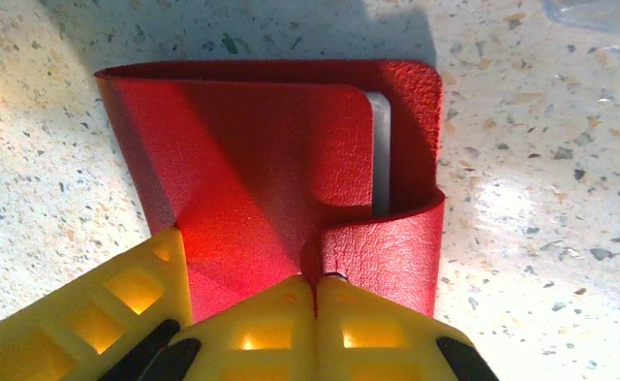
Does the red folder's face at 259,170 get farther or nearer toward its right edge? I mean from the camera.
nearer

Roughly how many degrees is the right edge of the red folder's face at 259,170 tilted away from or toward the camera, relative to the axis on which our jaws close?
16° toward

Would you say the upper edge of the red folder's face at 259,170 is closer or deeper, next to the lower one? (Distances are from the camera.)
closer

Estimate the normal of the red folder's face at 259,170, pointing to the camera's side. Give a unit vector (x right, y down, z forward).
[-0.28, 0.49, -0.83]

